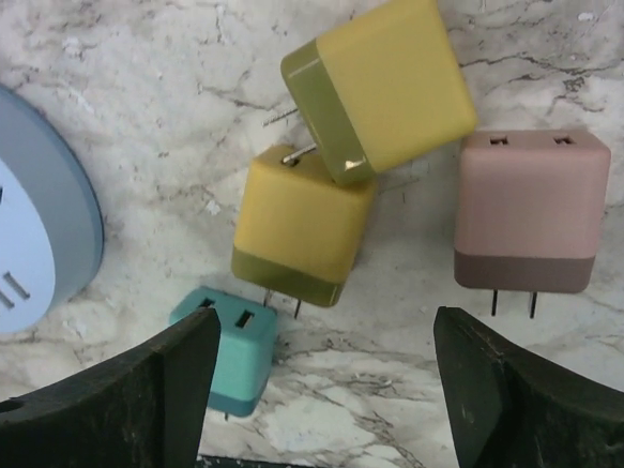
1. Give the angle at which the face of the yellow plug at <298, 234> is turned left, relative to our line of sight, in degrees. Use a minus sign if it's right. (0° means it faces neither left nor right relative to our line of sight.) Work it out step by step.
Normal (right, down, forward): (-0.27, 0.35, -0.90)
Result: 19
